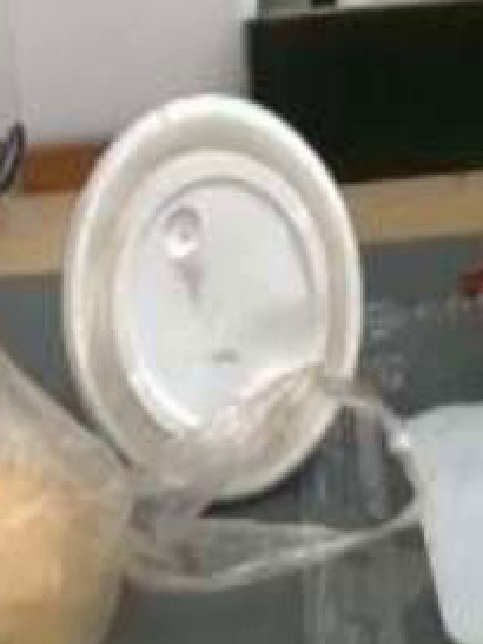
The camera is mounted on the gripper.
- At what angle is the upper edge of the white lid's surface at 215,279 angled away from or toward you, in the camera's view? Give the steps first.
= Normal (right, down, forward): x=0.18, y=-0.08, z=-0.98
Result: 6 degrees away
